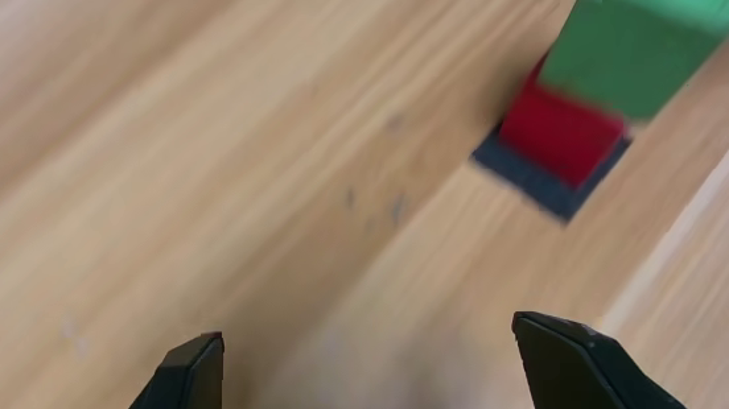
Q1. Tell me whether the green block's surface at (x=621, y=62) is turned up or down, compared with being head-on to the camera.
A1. down

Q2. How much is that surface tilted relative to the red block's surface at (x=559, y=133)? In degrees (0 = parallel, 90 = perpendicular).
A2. 4 deg

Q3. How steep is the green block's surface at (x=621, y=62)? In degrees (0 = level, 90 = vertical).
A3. 87 deg

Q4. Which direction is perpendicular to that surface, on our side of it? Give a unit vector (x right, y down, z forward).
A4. (-0.58, 0.69, -0.43)

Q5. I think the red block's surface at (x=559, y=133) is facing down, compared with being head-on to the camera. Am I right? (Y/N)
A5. Y

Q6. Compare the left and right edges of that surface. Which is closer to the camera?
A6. the right edge

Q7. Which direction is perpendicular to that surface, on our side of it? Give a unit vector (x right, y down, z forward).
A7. (-0.62, 0.64, -0.46)

